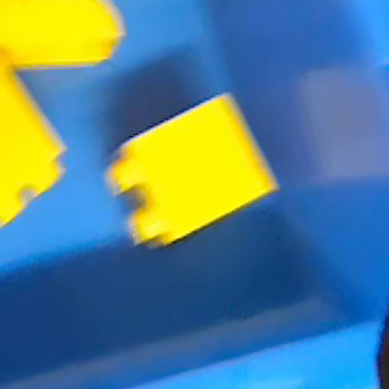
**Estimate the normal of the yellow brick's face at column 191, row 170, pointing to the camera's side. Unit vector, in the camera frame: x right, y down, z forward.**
x=0.23, y=-0.10, z=-0.97

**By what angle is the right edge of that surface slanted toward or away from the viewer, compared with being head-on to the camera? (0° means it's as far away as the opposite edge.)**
Away by 13°.

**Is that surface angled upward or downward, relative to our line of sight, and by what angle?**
Up by 7°.

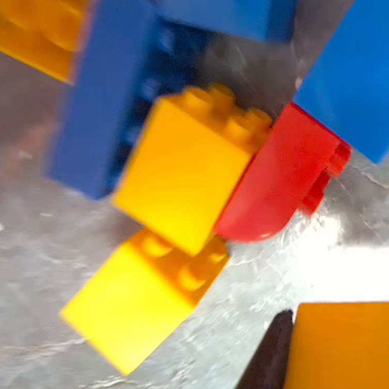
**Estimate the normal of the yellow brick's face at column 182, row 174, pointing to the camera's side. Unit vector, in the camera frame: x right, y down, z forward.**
x=-0.47, y=0.35, z=-0.81

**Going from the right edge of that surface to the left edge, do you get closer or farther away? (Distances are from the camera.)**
Farther away.

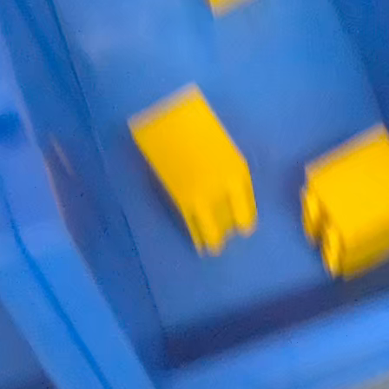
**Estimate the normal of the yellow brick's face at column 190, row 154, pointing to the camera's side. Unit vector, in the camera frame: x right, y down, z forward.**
x=-0.14, y=-0.50, z=-0.85

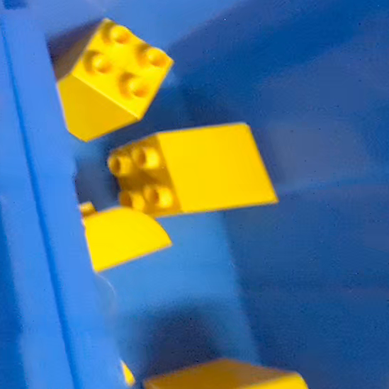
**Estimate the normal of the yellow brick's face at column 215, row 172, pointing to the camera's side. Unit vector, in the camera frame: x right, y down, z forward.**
x=0.60, y=-0.16, z=-0.78

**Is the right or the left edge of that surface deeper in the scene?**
Right.

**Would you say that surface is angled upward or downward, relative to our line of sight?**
Up.

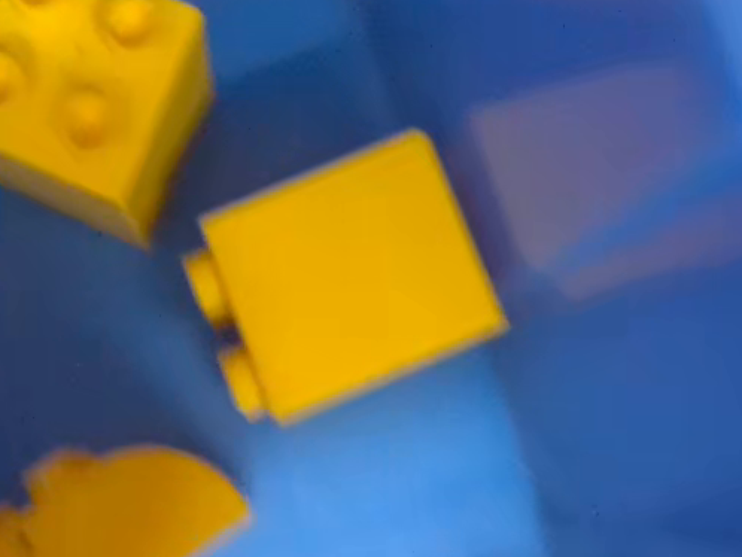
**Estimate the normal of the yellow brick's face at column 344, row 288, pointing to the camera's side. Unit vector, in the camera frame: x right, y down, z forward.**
x=0.11, y=-0.12, z=-0.99

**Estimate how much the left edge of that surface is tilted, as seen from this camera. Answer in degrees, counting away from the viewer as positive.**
-5

